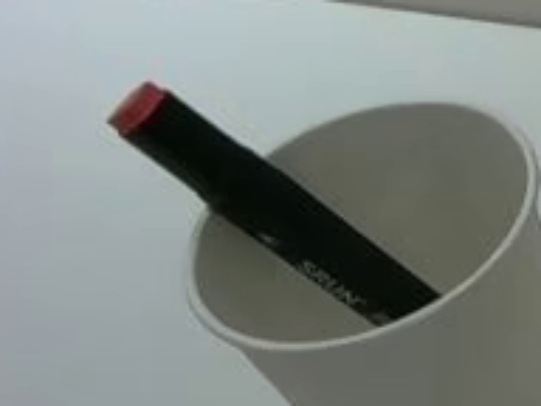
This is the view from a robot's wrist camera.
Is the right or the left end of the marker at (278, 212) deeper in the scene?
Right.
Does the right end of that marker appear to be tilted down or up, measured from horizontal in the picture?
Down.
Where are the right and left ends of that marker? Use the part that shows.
(421, 314) and (123, 101)
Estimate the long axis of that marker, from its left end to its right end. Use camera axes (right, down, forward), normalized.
[0.75, 0.60, 0.28]
